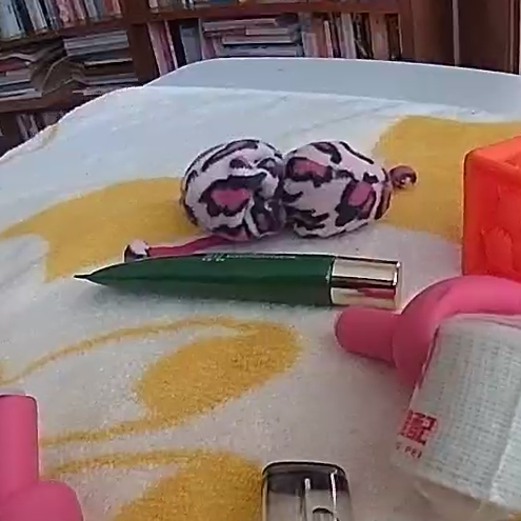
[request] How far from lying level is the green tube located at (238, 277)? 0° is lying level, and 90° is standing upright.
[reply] 1°
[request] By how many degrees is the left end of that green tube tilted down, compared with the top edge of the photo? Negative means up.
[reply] -2
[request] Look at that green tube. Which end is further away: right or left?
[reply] left
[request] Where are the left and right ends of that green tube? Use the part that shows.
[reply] (76, 277) and (400, 286)
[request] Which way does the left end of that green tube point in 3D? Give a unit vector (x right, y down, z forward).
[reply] x=-0.93, y=-0.03, z=0.36
